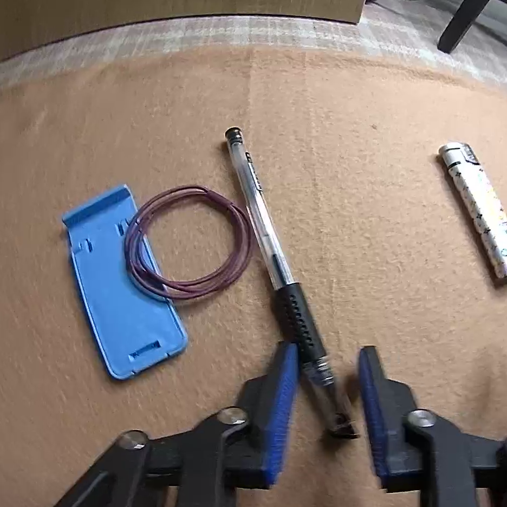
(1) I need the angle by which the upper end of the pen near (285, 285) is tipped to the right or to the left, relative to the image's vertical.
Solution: 20° to the left
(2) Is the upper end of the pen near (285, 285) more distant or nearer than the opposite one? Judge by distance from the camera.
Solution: More distant
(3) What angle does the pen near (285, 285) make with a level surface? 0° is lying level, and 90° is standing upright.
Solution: 1°
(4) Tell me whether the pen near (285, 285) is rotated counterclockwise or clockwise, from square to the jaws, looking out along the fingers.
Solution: Counterclockwise
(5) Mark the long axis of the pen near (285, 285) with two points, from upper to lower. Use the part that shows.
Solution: (230, 128) and (347, 440)
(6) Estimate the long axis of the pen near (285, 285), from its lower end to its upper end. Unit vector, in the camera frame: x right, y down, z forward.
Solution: [-0.30, -0.88, 0.36]
